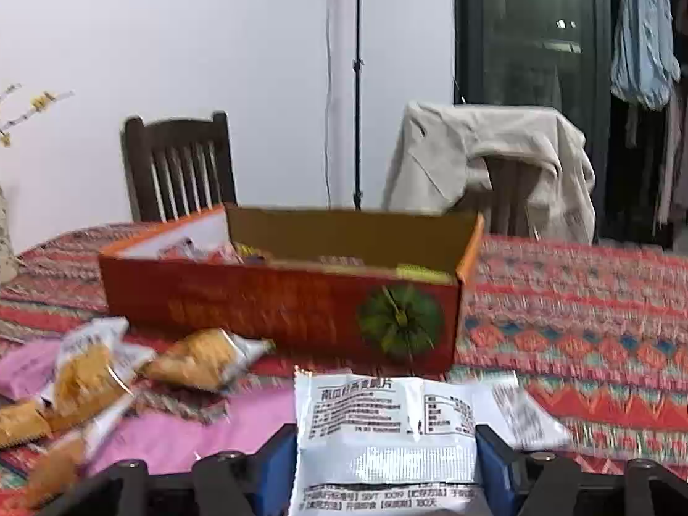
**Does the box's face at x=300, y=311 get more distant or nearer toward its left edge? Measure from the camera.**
More distant.

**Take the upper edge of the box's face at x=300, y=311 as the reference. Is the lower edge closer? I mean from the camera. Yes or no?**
No.

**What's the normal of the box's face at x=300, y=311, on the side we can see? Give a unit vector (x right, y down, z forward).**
[-0.33, 0.34, -0.88]

